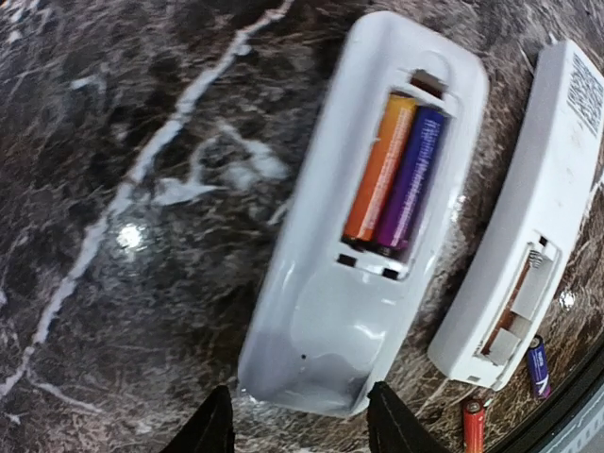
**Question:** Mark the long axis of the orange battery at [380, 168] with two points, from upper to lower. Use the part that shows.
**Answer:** [404, 96] and [354, 240]

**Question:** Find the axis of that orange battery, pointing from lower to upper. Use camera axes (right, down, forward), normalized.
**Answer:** [0.35, -0.94, -0.06]

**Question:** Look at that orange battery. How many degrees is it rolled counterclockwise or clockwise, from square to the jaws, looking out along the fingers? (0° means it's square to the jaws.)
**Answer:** 23° clockwise

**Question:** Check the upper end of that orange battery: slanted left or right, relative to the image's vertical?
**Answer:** Right

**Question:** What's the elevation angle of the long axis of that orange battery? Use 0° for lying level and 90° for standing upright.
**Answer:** 1°

